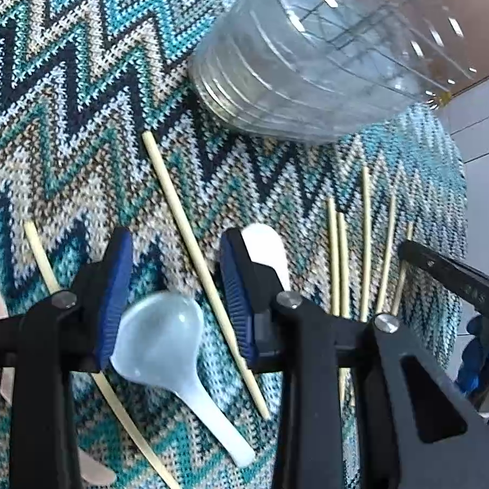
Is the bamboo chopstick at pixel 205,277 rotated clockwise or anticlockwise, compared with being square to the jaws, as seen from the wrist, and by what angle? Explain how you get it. Ends: upper 145,131; lower 266,419
Axis, lower to upper (right, down, forward): x=-0.37, y=-0.91, z=-0.18
Fingers: x=-0.19, y=-0.52, z=0.83
Result: 24 degrees anticlockwise
